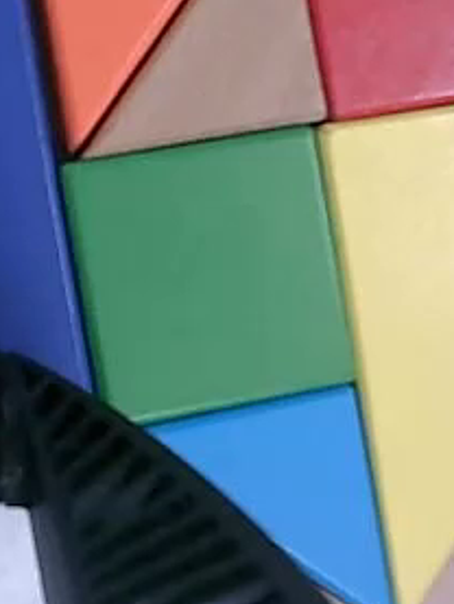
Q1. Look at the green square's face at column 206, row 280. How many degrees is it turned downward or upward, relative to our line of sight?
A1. 1° upward

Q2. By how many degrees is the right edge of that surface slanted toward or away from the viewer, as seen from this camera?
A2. 14° away from the viewer

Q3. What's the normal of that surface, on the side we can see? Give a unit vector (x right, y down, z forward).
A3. x=0.27, y=0.00, z=-0.96

